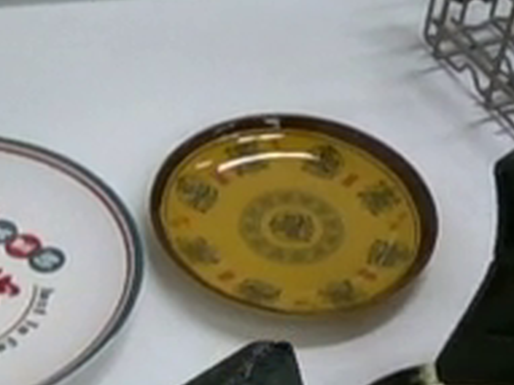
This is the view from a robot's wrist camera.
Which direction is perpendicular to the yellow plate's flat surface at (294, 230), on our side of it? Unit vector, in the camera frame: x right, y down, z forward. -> (0.06, -0.71, -0.70)
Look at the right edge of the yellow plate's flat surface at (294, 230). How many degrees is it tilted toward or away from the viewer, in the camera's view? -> Away from the viewer by 6°
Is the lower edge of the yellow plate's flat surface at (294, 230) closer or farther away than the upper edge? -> Closer
